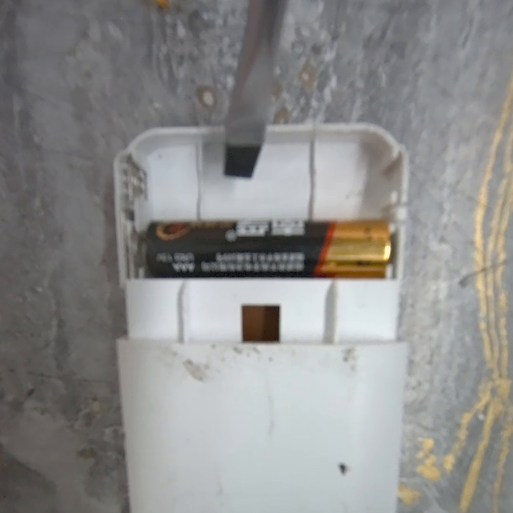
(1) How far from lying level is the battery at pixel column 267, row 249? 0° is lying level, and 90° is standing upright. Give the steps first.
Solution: Ends: left column 143, row 248; right column 391, row 252
Axis, right to left (right, down, forward): x=-1.00, y=-0.01, z=0.00
Up: x=0.00, y=-0.04, z=-1.00
Result: 0°
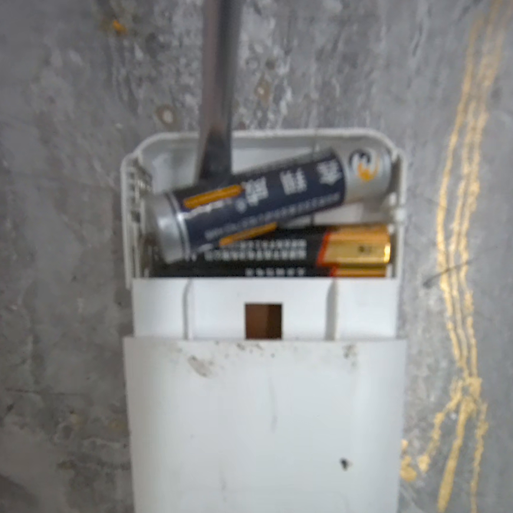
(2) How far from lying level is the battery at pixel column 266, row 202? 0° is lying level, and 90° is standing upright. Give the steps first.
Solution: Ends: left column 150, row 242; right column 390, row 158
Axis, right to left (right, down, forward): x=-0.92, y=0.31, z=-0.24
Up: x=-0.02, y=-0.06, z=-1.00
Result: 14°
